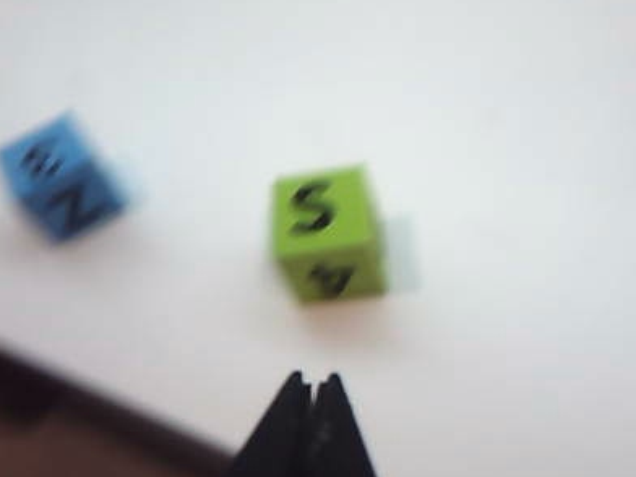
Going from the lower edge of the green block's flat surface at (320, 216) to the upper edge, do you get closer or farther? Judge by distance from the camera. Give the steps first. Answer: Normal (right, down, forward): (-0.24, -0.58, -0.78)
Result: Farther
